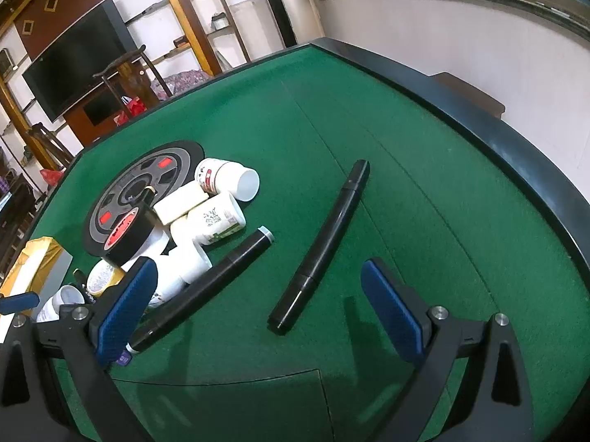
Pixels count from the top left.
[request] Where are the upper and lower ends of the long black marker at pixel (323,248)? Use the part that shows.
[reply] (365,159) and (274,332)
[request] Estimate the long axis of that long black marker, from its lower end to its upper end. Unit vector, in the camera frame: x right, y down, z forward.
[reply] (0.46, -0.73, 0.52)
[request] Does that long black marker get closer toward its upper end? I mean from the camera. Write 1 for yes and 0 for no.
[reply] 0
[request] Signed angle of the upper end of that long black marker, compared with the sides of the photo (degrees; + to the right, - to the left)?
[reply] 28
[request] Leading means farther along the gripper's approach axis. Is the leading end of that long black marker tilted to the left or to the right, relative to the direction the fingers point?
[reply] right
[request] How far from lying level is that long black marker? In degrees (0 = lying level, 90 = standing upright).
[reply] 3°
